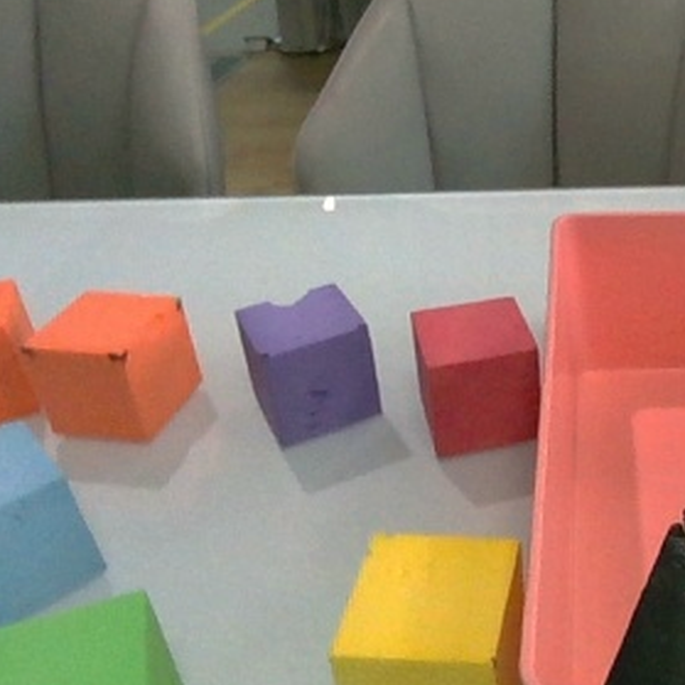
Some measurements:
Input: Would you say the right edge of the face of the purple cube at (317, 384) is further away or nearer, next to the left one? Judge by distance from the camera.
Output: further away
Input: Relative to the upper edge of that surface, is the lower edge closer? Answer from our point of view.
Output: no
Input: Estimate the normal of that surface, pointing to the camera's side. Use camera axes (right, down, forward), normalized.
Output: x=0.32, y=0.50, z=-0.80
